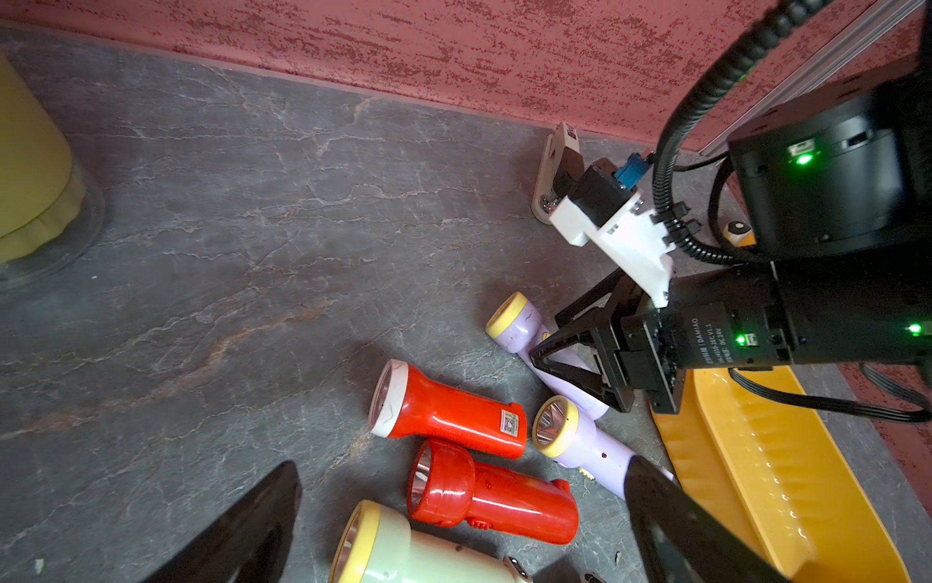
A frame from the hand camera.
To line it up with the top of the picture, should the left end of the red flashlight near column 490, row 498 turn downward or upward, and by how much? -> Turn it downward by 15 degrees
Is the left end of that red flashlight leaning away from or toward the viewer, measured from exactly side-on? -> Toward the viewer
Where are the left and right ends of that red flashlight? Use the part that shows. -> column 410, row 476 and column 578, row 522
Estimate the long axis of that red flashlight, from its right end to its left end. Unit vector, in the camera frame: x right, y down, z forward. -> [-0.87, -0.39, -0.30]
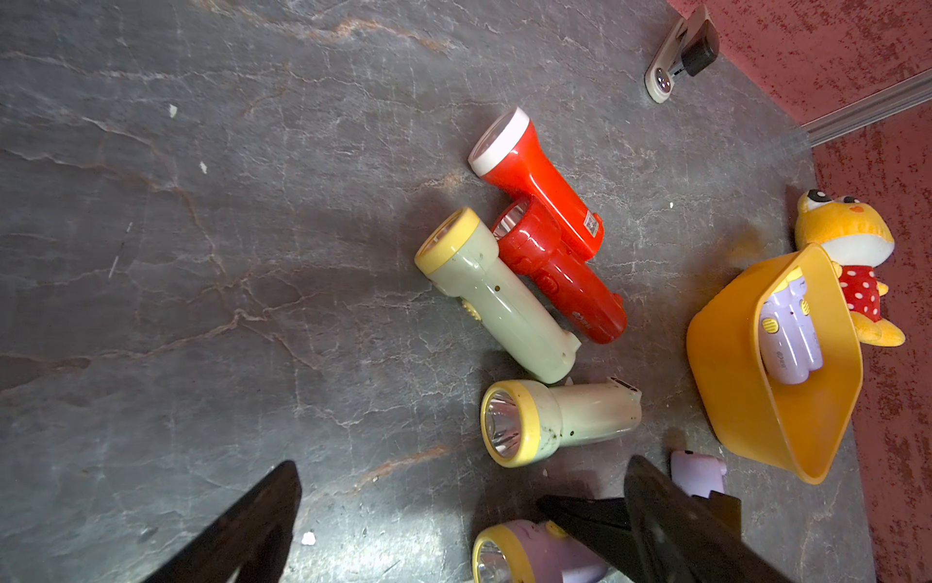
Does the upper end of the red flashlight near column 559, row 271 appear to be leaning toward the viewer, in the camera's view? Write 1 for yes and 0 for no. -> 1
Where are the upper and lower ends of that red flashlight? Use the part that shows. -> column 503, row 213 and column 620, row 334
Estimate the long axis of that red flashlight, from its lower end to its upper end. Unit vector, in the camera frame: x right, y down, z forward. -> [-0.72, -0.57, -0.40]
